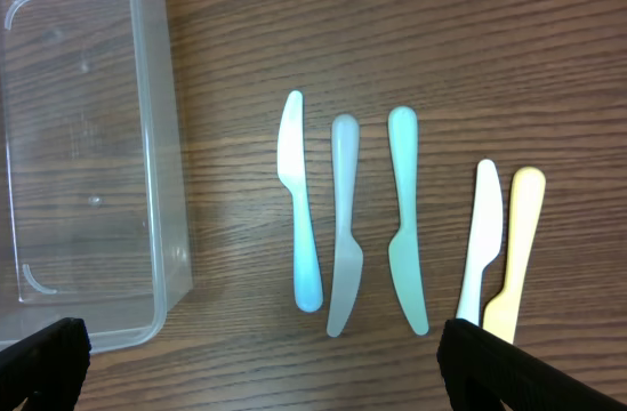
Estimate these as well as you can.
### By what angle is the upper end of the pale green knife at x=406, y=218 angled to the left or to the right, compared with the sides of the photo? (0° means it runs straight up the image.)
1 deg left.

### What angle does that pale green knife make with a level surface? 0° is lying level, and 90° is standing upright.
0 deg.

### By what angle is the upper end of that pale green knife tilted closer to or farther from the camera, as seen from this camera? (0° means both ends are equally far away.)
0 deg.

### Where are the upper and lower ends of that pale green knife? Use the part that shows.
x=404, y=106 and x=408, y=334

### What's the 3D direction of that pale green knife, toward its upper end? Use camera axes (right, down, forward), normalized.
[-0.01, -1.00, 0.03]

